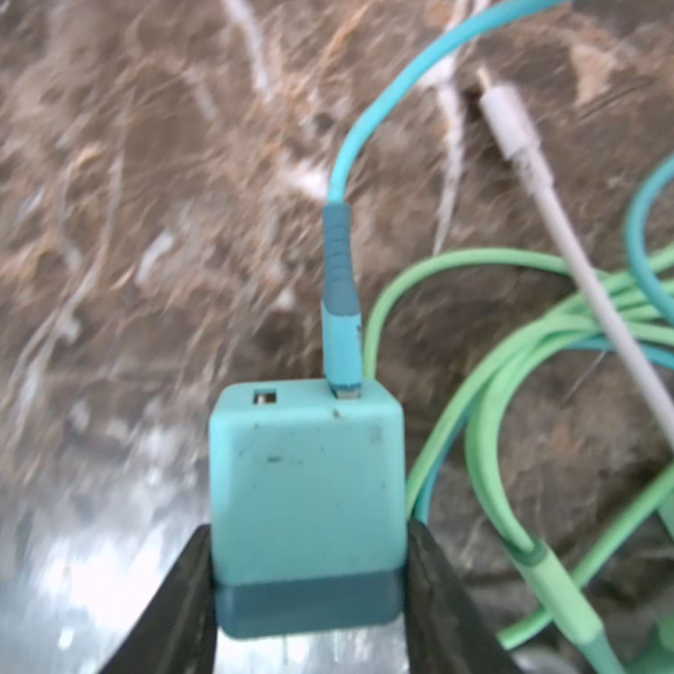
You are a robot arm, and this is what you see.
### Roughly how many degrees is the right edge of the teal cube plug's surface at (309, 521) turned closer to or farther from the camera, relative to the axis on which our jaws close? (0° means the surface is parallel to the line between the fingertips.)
farther from the camera by 2 degrees

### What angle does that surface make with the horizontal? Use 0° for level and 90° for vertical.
4 degrees

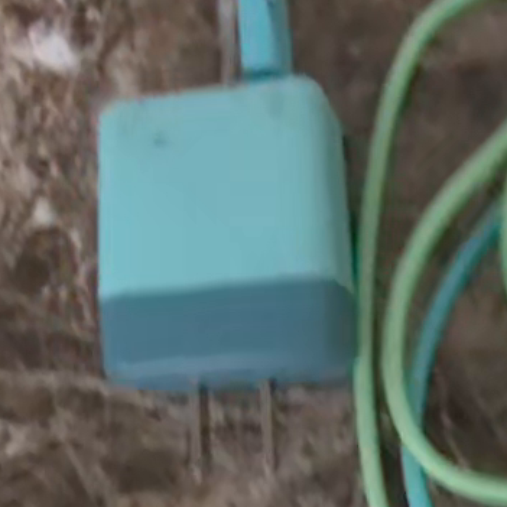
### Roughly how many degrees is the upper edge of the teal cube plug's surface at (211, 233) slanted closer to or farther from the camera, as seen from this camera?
farther from the camera by 13 degrees

